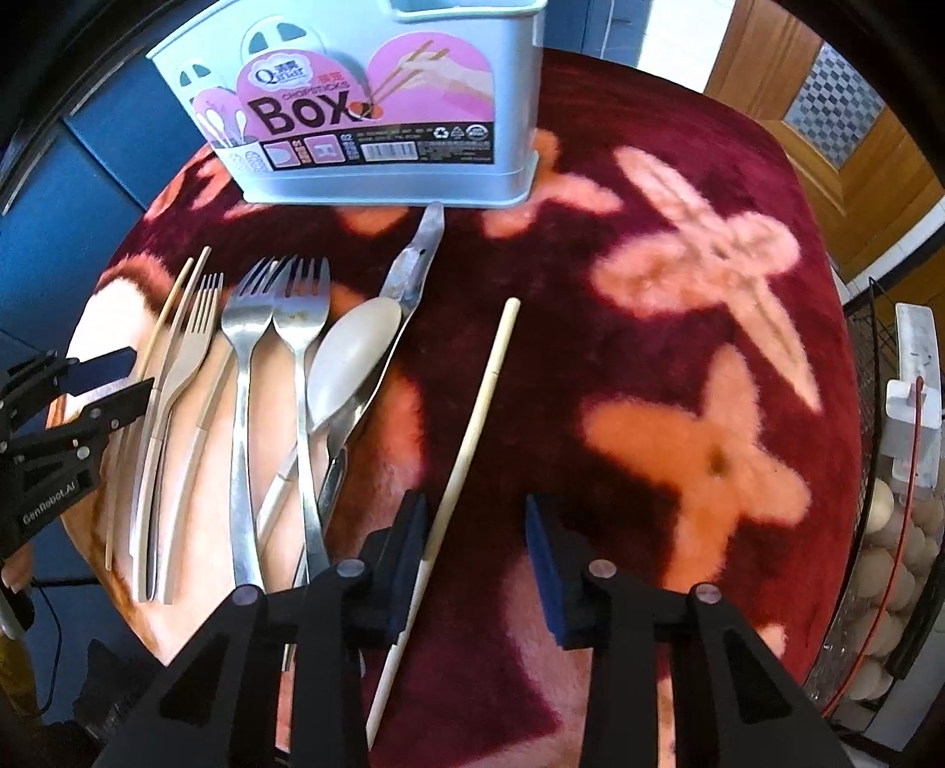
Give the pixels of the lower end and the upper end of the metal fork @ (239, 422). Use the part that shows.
(251, 588) and (259, 256)
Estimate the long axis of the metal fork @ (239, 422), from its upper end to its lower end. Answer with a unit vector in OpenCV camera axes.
x=0.05, y=0.98, z=-0.21
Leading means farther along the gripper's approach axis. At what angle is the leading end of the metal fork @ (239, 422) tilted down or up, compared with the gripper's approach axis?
Up by 67 degrees
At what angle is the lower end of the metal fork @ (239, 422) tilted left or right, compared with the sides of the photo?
Left by 1 degree
